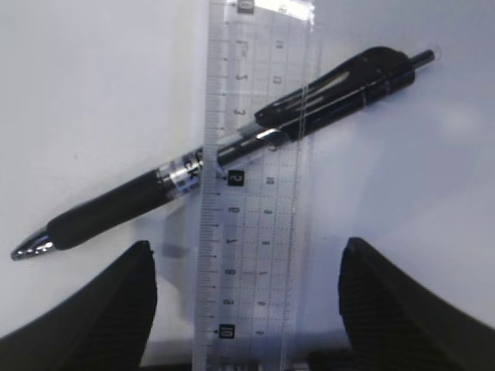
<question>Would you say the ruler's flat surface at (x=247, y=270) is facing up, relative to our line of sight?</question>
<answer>No.</answer>
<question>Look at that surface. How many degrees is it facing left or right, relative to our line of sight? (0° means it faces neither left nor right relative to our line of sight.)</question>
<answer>6 degrees right.</answer>
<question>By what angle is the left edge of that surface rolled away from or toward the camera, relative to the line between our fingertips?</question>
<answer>4 degrees toward.</answer>
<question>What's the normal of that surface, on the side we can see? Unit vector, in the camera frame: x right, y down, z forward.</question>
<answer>x=0.09, y=0.14, z=-0.99</answer>
